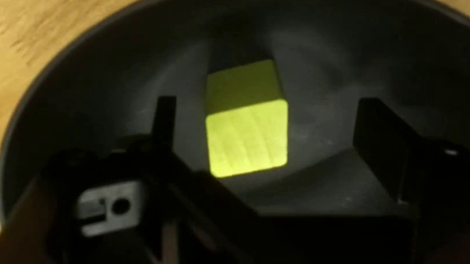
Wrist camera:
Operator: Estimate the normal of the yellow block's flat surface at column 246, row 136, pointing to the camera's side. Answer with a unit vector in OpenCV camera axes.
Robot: [0.14, 0.42, -0.90]
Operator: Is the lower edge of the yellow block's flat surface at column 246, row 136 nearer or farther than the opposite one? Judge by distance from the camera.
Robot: farther
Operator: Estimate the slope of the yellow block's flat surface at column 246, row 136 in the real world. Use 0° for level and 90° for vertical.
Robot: 12°
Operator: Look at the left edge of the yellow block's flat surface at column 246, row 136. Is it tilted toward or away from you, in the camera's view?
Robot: toward
